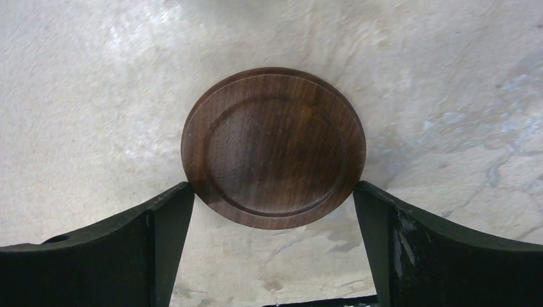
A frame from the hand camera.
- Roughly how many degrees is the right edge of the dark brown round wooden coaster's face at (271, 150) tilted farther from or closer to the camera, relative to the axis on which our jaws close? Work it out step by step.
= Normal (right, down, forward): [-0.03, 0.43, -0.90]
Line between the fingertips: [1.00, 0.00, -0.02]
Result: 1° closer
